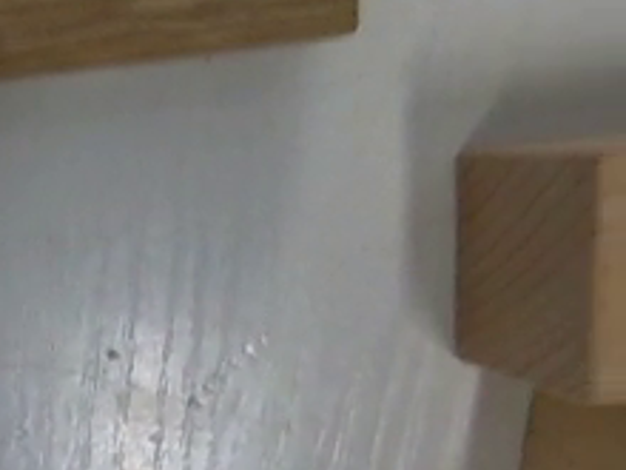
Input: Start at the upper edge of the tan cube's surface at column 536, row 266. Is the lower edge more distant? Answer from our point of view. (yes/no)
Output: Yes.
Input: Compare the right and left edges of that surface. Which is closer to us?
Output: The right edge.
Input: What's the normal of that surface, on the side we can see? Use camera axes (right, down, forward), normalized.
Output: (-0.92, 0.10, -0.38)
